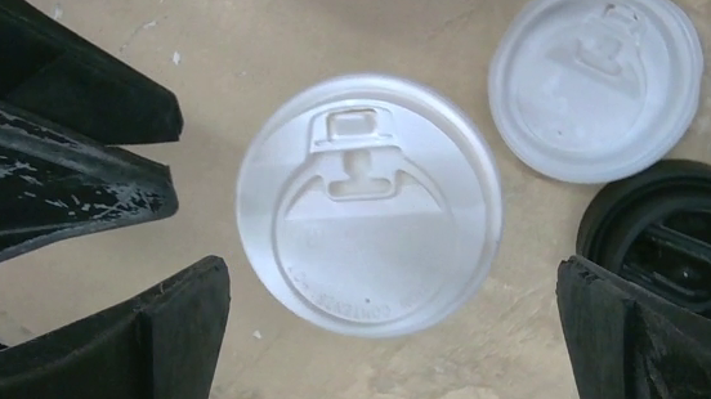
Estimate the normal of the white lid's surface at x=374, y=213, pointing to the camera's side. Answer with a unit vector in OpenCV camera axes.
(-0.20, 0.23, -0.95)
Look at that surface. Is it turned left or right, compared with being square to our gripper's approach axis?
Left.
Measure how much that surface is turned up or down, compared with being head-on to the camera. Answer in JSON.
{"direction": "down", "degrees": 15}
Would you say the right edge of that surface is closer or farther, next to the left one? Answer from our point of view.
Closer.
